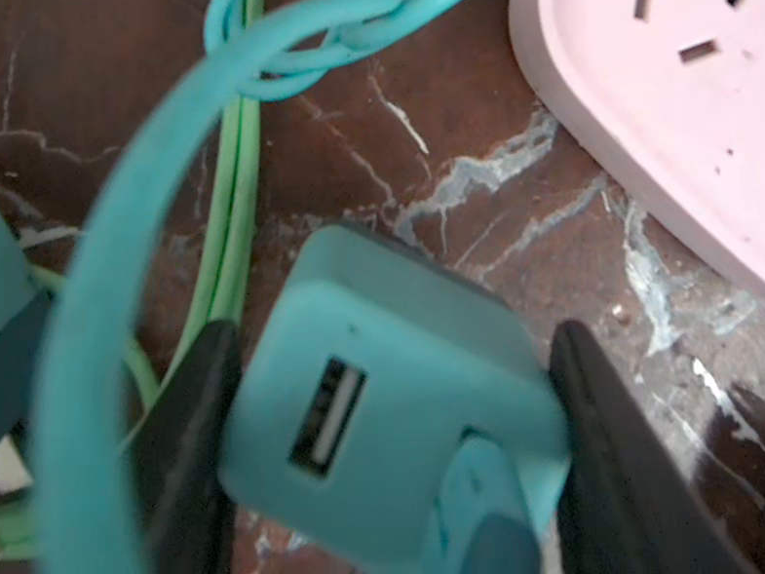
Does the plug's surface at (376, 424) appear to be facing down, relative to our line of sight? Yes.
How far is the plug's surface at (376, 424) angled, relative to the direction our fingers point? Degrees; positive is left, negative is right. -1
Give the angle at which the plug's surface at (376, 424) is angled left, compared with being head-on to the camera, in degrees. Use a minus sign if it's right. 1
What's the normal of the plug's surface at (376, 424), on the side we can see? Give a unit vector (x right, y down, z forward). x=-0.01, y=0.21, z=-0.98
